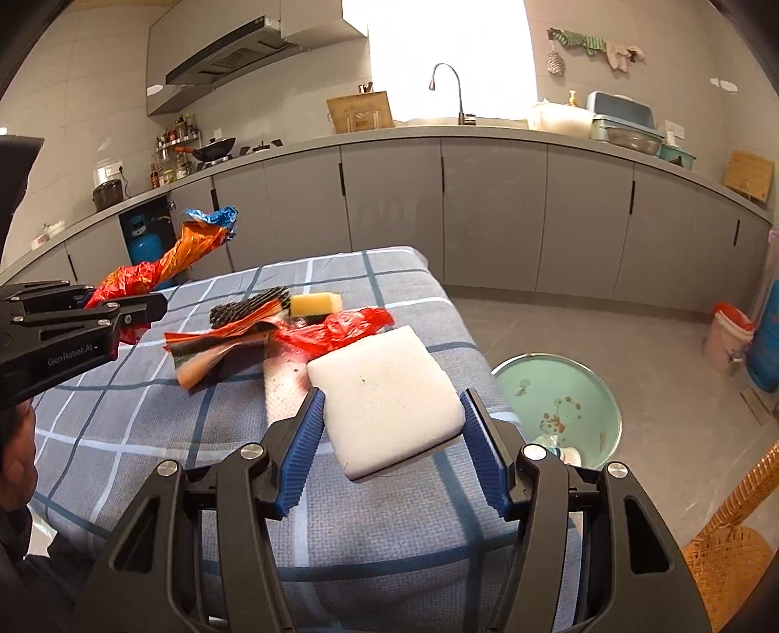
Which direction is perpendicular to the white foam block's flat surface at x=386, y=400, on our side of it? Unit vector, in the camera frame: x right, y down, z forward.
x=-0.12, y=-0.65, z=-0.75
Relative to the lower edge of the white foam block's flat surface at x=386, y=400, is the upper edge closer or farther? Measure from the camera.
farther
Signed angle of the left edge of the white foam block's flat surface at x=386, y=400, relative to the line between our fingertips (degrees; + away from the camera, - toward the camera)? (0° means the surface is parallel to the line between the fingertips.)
7
